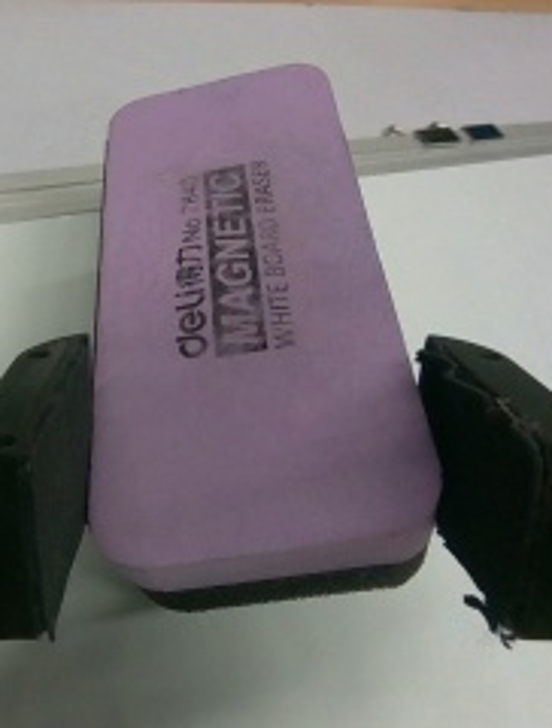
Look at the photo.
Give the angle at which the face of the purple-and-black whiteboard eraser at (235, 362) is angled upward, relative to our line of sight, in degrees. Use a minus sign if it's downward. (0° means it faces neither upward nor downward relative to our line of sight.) 32
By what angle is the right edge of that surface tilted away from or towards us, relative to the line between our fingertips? towards us by 6 degrees
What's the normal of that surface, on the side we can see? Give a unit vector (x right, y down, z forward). [-0.01, -0.53, -0.85]
